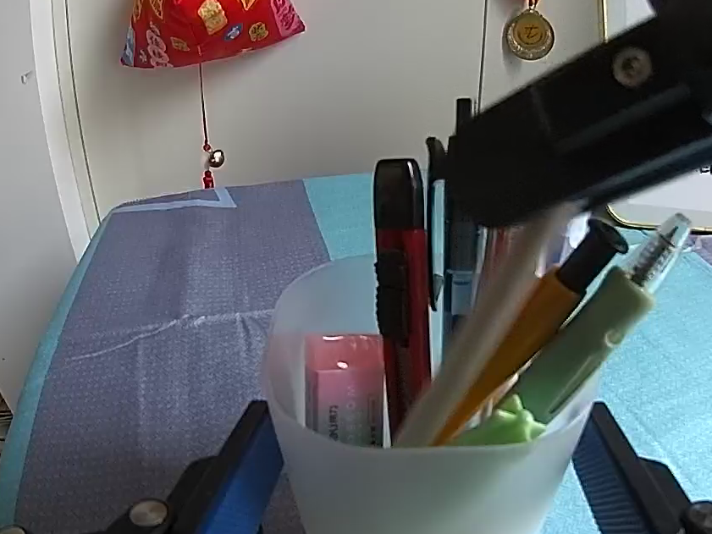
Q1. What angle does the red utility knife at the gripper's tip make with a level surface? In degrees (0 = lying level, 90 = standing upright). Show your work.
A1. Ends: lower (x=406, y=435); upper (x=401, y=159)
Axis, upper to lower (right, down, forward): x=0.02, y=1.00, z=0.02
Up: x=-0.02, y=-0.86, z=-0.51
Result: 60 deg

